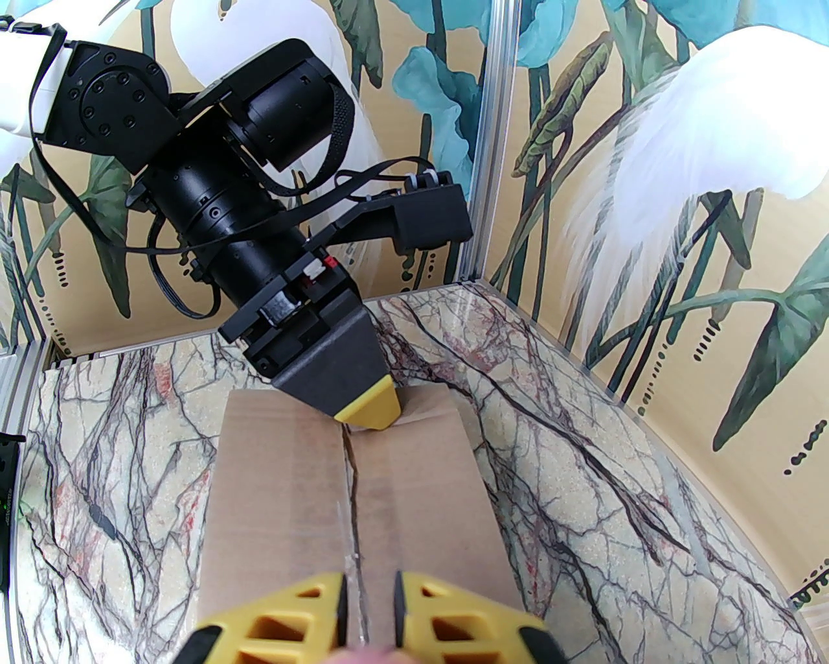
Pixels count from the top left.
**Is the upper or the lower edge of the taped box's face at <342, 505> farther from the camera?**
upper

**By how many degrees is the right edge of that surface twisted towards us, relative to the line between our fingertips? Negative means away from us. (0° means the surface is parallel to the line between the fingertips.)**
-4

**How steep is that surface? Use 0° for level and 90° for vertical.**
0 degrees

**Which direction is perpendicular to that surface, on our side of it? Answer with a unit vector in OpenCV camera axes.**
[0.12, -0.82, -0.57]

